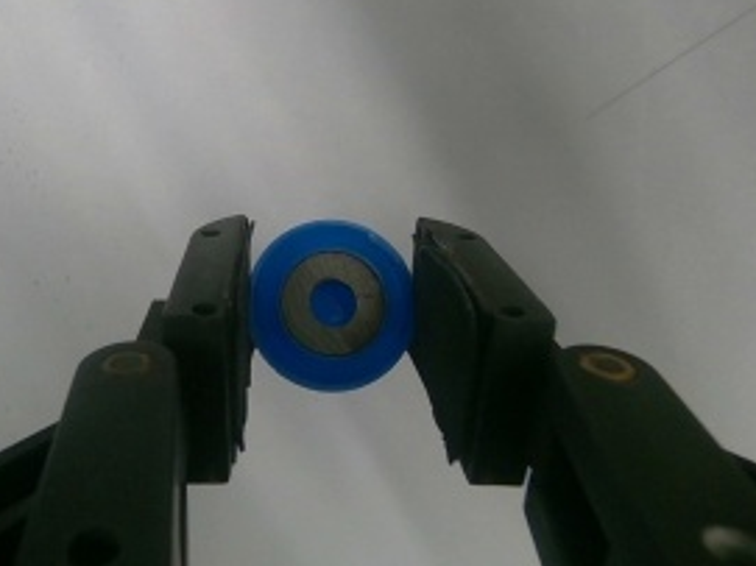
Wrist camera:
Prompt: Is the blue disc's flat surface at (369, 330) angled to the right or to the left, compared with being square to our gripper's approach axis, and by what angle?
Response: 0 degrees.

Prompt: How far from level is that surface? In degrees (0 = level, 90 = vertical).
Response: 8 degrees.

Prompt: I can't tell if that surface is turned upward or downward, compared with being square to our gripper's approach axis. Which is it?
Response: Up.

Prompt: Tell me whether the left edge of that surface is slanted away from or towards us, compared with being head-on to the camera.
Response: Towards.

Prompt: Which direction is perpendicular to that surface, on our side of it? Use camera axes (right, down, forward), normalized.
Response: [0.16, 0.07, -0.98]

